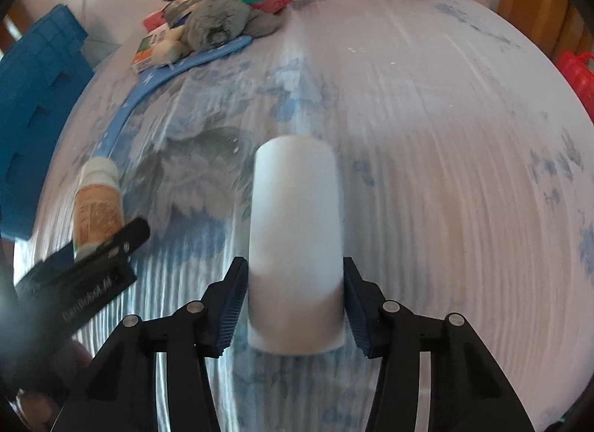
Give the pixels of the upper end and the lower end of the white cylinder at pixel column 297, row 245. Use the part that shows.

column 295, row 134 and column 298, row 355

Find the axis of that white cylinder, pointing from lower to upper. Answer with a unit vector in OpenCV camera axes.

[-0.02, -0.97, 0.26]

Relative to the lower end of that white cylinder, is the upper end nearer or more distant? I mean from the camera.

more distant

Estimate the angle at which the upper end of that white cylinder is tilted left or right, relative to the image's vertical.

1° left

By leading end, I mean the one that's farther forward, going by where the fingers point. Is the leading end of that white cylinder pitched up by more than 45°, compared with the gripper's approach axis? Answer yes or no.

yes

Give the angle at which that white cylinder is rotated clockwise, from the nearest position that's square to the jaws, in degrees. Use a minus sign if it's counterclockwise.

-1

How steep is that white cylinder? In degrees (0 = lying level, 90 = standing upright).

3°

